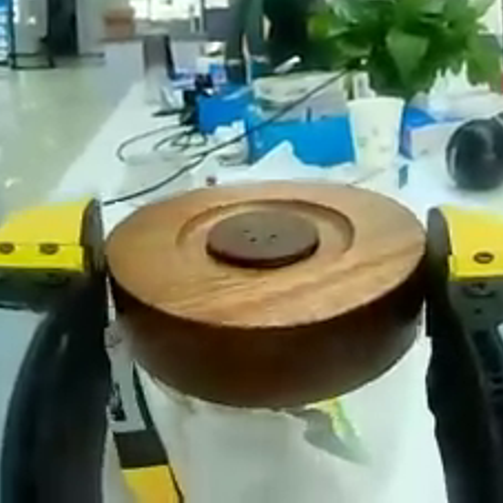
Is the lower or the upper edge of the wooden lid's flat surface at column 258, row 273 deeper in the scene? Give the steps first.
Normal (right, down, forward): x=-0.04, y=-0.82, z=-0.57
Result: Upper
